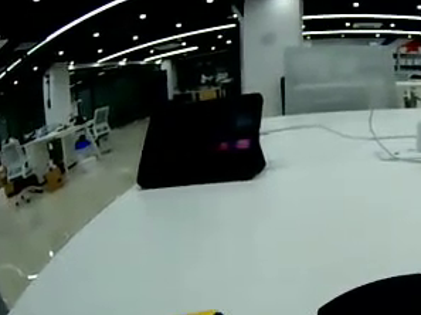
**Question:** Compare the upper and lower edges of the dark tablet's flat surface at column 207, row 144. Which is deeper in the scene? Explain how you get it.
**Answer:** Normal (right, down, forward): x=-0.37, y=-0.27, z=-0.89
Result: Upper

